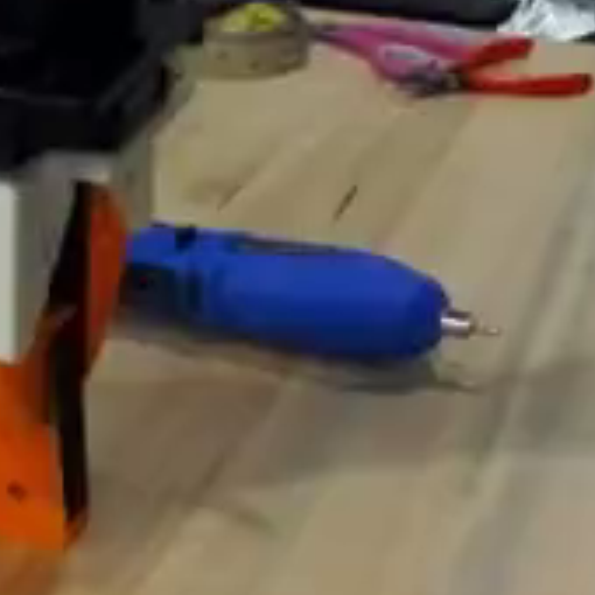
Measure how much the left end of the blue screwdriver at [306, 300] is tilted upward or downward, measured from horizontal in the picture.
up by 10 deg
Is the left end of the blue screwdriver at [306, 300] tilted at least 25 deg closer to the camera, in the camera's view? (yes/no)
no
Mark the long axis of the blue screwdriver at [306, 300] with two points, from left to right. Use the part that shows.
[124, 269] and [492, 331]
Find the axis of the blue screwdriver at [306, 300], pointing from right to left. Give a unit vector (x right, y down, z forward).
(-0.95, -0.16, 0.25)
